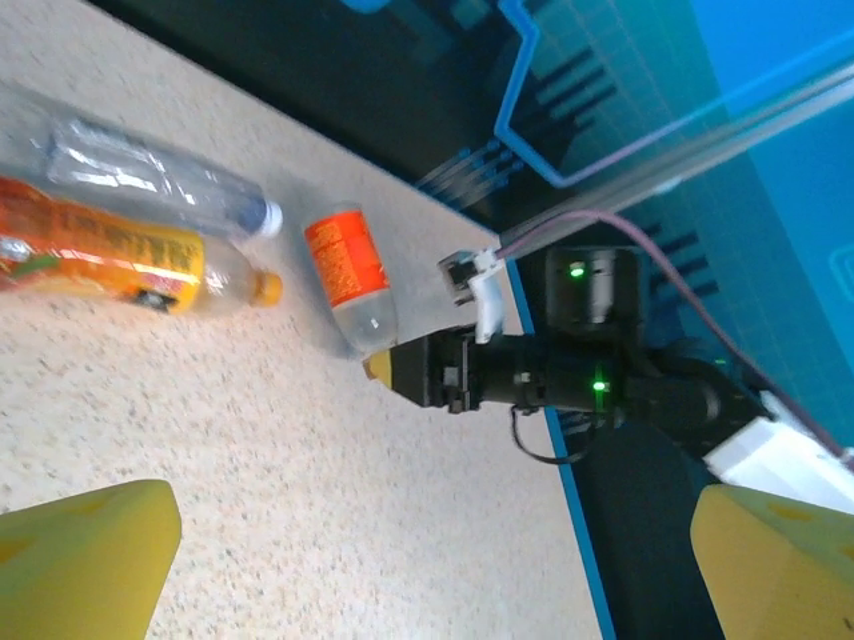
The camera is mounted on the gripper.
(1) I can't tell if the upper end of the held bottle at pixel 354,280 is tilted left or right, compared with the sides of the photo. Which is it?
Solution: Left
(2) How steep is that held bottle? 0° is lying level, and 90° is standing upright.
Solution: 8°
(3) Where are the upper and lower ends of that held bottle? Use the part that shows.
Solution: 330,208 and 378,350
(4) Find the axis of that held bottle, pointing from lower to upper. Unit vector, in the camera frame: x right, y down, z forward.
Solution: [-0.31, -0.95, -0.08]
